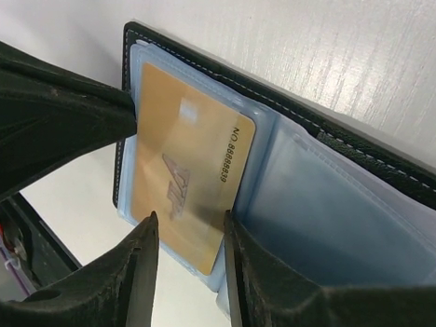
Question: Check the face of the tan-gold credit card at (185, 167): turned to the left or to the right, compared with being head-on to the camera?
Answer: left

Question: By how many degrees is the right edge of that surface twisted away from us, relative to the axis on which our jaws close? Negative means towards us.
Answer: -41

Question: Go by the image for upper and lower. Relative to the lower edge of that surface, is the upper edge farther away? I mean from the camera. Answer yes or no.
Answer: no

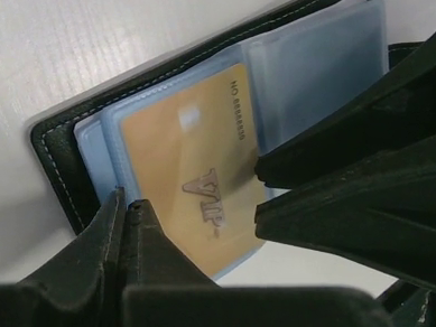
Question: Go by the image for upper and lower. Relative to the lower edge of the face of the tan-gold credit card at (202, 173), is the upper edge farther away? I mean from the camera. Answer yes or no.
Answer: no

